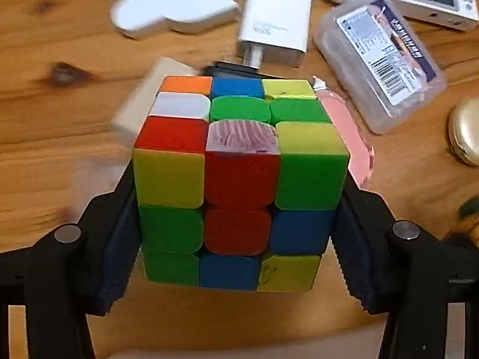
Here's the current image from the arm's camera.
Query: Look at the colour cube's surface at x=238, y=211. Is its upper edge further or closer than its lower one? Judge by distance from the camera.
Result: Closer.
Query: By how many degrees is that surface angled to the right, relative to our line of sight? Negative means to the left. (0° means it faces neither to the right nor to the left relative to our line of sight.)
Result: 0
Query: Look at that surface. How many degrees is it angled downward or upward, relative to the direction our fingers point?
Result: 2 deg down.
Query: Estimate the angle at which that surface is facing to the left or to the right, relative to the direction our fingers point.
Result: 1 deg left.
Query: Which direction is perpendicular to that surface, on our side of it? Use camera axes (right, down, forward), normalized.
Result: x=0.01, y=0.56, z=-0.83
